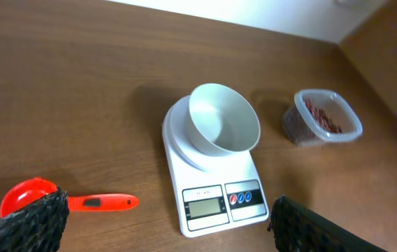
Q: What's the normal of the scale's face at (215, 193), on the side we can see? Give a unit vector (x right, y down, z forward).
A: (0.47, -0.39, -0.79)
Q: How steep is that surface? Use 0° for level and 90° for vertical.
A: 7°
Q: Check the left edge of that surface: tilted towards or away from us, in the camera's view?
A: towards
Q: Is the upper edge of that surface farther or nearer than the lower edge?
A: farther
